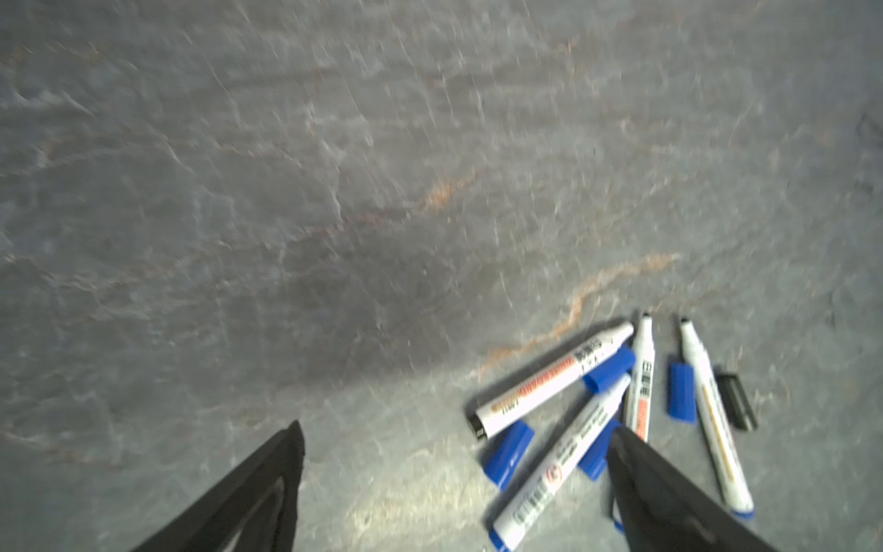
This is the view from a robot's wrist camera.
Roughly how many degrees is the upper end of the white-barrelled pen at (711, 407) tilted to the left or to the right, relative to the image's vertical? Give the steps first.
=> Ends: upper (685, 317); lower (743, 518)
Result: 16 degrees to the left
